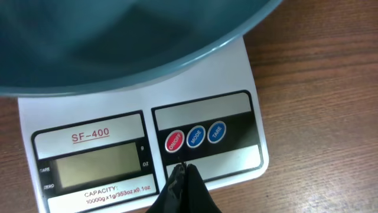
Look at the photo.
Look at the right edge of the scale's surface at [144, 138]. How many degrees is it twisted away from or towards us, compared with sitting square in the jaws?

Away by 7 degrees

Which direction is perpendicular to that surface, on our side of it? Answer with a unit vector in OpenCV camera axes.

x=0.12, y=-0.03, z=-0.99

